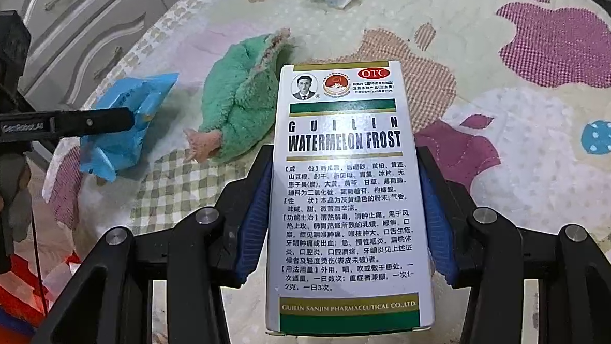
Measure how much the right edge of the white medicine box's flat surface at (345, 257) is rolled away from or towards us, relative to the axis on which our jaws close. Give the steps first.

Normal (right, down, forward): [-0.13, -0.43, -0.89]
Line between the fingertips: [1.00, 0.02, -0.10]
Result: 3° towards us

